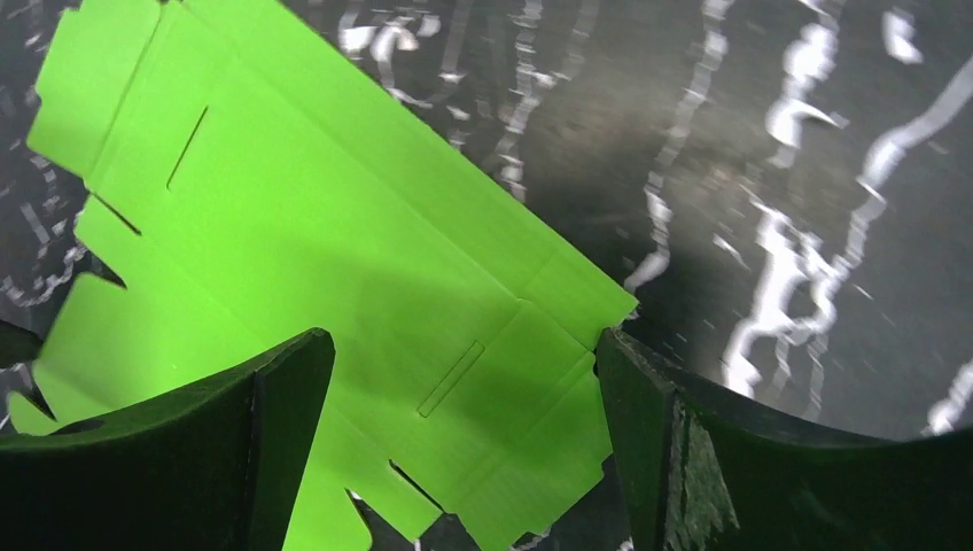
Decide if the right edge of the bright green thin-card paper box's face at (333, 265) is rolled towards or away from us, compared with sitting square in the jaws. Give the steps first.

Normal (right, down, forward): (-0.24, 0.17, -0.95)
Line between the fingertips: (1.00, -0.01, 0.01)
Result: towards

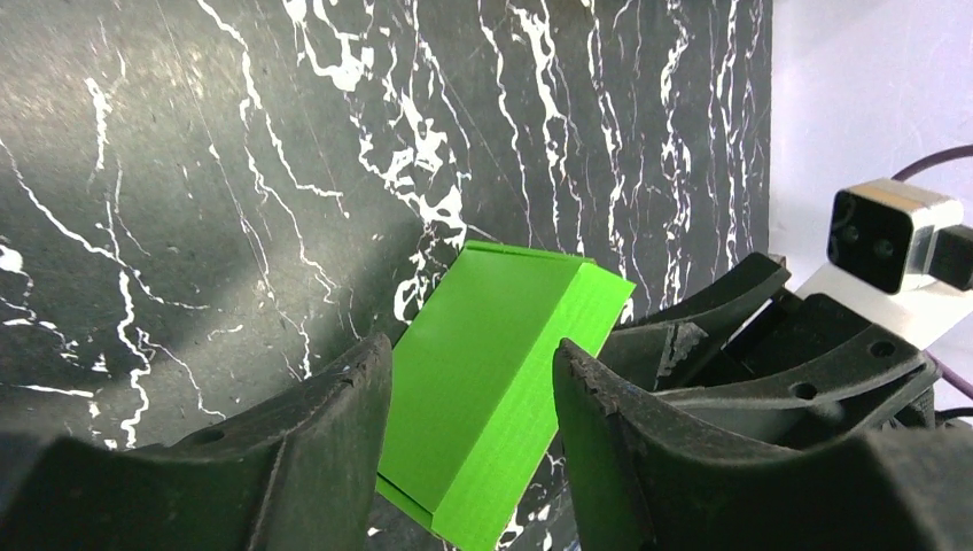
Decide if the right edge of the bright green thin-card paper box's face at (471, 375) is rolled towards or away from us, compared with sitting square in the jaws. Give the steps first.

Normal (right, down, forward): (-0.52, -0.62, -0.59)
Line between the fingertips: (1.00, 0.00, 0.02)
Result: towards

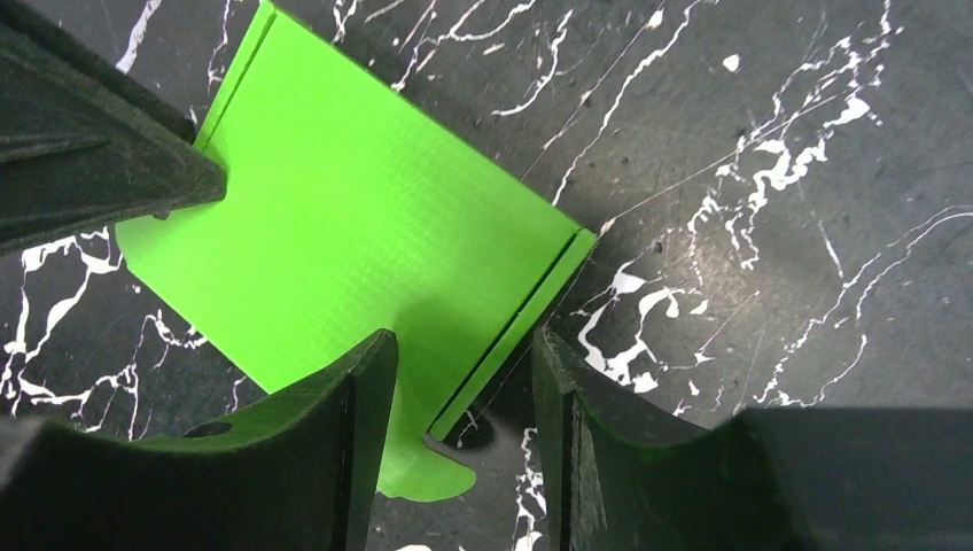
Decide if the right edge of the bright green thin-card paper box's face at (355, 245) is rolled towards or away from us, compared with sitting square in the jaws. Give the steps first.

Normal (right, down, forward): (-0.22, 0.07, -0.97)
Line between the fingertips: (1.00, -0.01, 0.01)
Result: towards

